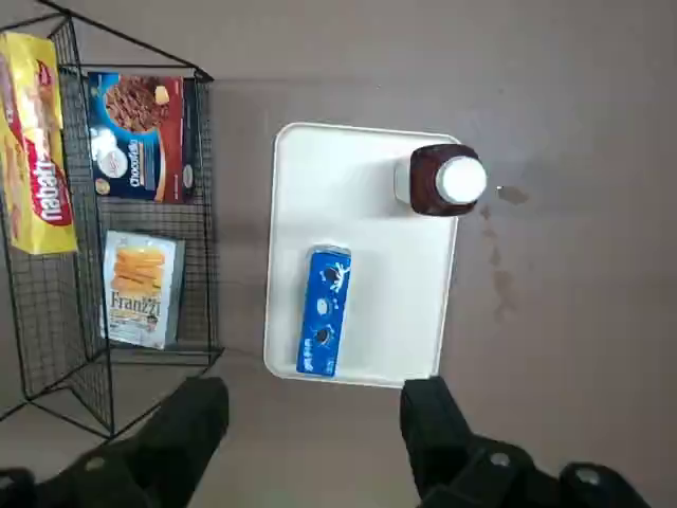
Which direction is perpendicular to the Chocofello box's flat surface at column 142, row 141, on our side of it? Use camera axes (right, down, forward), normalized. x=0.00, y=0.18, z=-0.98
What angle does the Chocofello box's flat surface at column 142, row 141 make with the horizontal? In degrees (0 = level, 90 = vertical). 2°
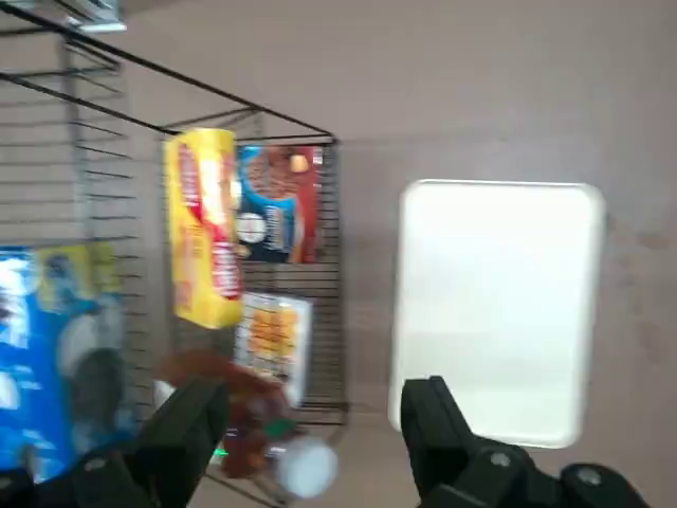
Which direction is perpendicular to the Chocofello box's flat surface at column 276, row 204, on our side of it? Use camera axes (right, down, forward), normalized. x=-0.14, y=0.12, z=-0.98
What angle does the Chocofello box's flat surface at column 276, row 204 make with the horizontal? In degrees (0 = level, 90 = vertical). 1°
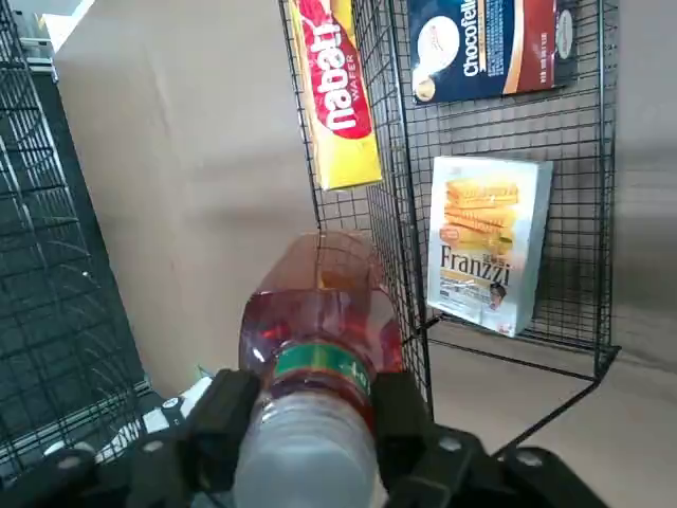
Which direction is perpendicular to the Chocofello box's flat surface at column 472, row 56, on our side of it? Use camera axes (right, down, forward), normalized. x=-0.68, y=0.33, z=-0.65
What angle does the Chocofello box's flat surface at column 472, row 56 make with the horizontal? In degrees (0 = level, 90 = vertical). 4°
